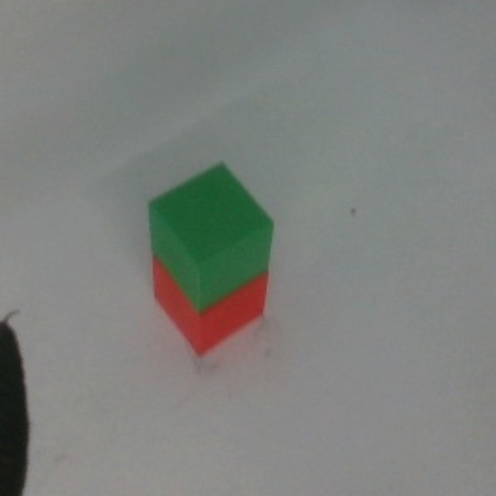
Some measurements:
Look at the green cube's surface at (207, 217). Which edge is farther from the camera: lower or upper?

Upper.

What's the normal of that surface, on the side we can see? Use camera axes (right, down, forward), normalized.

(-0.03, -0.47, -0.88)

